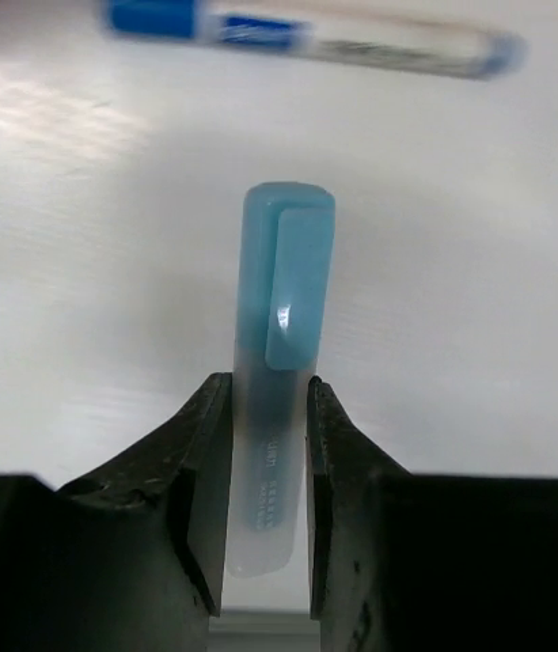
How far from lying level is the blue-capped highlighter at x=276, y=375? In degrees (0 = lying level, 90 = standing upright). 6 degrees
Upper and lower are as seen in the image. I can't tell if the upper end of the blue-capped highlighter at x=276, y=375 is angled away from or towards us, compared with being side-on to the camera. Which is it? Towards us
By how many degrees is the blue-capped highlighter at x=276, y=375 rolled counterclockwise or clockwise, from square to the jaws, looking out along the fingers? Clockwise by 5 degrees
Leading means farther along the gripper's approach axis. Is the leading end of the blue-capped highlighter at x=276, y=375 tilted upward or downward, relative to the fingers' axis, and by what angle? Upward by 59 degrees
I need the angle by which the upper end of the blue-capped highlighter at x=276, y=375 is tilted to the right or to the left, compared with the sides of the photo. To the right by 4 degrees
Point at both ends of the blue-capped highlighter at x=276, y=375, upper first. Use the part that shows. x=291, y=182 and x=260, y=578
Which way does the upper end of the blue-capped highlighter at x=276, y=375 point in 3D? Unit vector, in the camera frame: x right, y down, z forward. [0.07, -0.94, -0.33]
